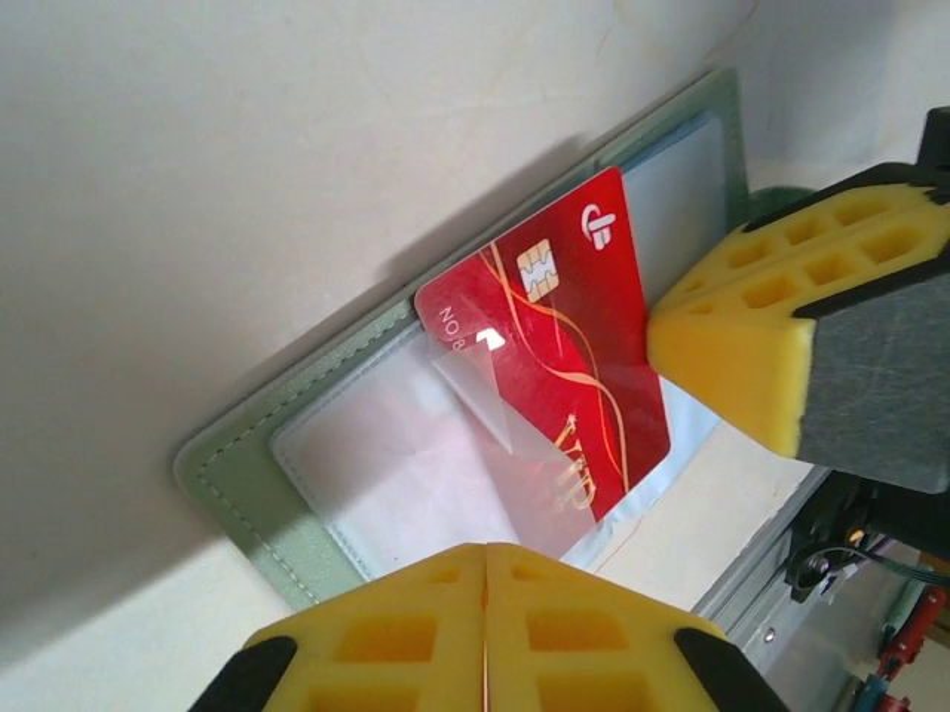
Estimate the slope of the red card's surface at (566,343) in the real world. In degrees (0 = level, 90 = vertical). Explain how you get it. Normal (right, down, forward): (0.59, 0.28, -0.76)
Up: (0.64, 0.28, -0.72)
Result: 4°.
